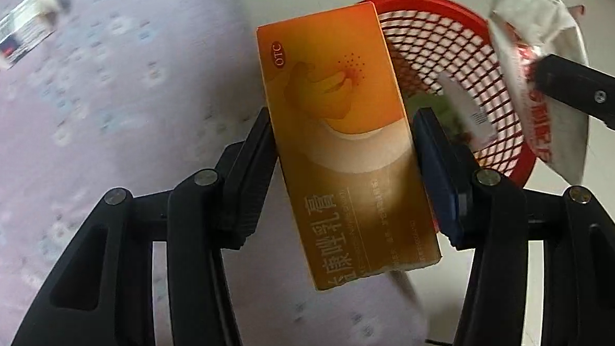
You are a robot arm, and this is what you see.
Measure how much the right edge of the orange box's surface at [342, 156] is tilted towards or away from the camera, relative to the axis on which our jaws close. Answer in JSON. {"direction": "away", "degrees": 4}
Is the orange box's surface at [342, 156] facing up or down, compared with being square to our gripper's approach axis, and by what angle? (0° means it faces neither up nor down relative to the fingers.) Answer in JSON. {"direction": "up", "degrees": 36}
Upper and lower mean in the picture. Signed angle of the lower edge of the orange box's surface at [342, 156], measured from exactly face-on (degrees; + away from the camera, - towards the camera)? 2
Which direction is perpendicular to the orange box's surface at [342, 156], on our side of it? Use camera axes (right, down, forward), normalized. x=-0.03, y=0.08, z=-1.00
